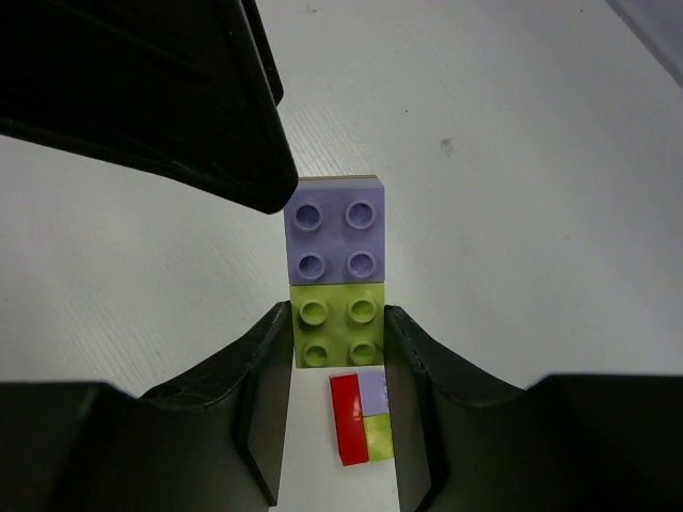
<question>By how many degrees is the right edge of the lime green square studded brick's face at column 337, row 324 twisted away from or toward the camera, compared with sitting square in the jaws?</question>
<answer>Away by 3 degrees.</answer>
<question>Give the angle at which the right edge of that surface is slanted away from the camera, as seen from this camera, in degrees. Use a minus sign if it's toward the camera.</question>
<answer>2</answer>
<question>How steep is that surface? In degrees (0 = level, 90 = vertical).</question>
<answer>31 degrees.</answer>
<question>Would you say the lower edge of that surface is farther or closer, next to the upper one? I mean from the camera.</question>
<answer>Farther.</answer>
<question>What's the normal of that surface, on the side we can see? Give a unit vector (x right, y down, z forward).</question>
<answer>x=0.04, y=0.32, z=-0.95</answer>
